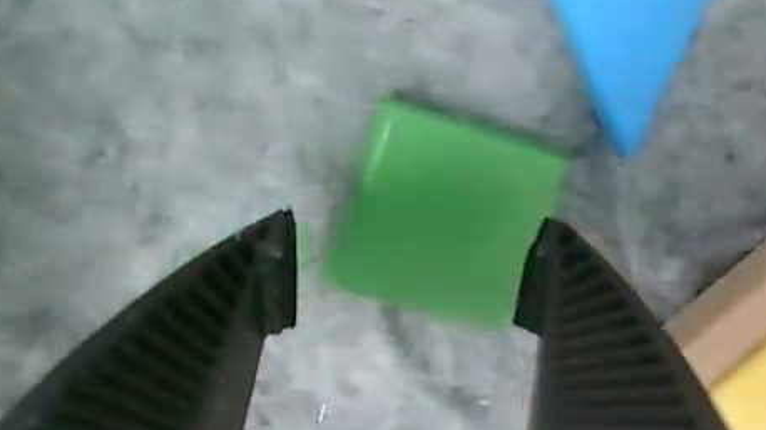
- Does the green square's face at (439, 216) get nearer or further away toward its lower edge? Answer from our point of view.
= further away
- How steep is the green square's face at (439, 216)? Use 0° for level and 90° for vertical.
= 1 deg
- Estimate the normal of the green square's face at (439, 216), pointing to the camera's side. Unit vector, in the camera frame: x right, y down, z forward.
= x=0.03, y=0.32, z=-0.95
